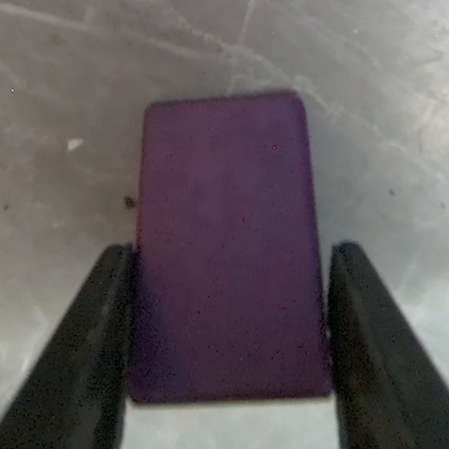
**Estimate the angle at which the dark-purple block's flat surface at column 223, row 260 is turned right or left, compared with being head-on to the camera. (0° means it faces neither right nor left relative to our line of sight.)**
7° left

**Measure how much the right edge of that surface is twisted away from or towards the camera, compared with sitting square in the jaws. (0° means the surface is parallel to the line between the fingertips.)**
7° towards the camera

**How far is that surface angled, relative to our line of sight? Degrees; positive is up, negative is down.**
7

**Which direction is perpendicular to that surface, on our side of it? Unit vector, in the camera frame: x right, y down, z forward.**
x=-0.12, y=-0.16, z=-0.98

